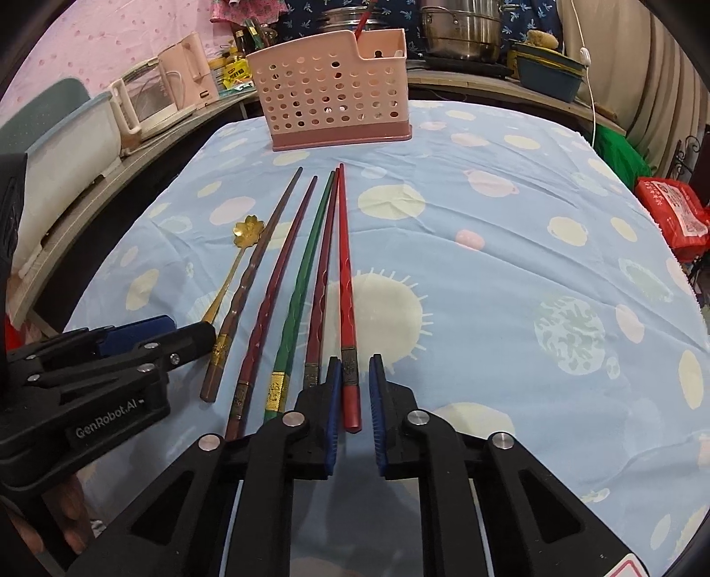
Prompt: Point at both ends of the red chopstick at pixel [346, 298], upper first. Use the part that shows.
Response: [341, 164] and [353, 433]

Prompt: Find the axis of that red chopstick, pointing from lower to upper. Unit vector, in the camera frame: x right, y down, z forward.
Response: (-0.06, -0.77, 0.64)

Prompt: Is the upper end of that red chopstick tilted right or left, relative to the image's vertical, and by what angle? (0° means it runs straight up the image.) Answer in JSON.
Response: {"direction": "left", "degrees": 3}

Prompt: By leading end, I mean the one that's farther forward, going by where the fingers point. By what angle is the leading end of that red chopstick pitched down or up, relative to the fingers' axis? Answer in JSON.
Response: {"direction": "up", "degrees": 37}

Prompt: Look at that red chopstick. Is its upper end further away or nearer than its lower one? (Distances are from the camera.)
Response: Further away

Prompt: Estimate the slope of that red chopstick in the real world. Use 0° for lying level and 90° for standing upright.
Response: 0°

